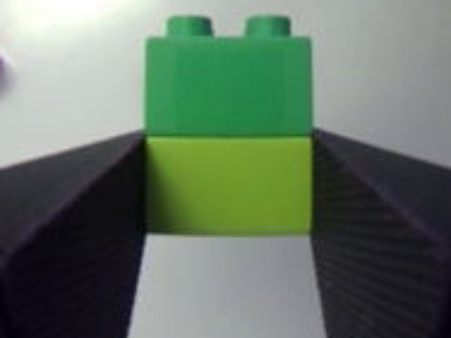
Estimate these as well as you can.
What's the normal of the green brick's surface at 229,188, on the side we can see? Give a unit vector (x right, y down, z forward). [-0.02, 0.17, -0.99]
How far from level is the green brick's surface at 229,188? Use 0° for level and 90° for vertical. 17°.
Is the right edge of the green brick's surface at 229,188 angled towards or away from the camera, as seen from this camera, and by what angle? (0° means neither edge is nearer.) 1° towards the camera.
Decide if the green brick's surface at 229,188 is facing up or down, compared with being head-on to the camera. Down.
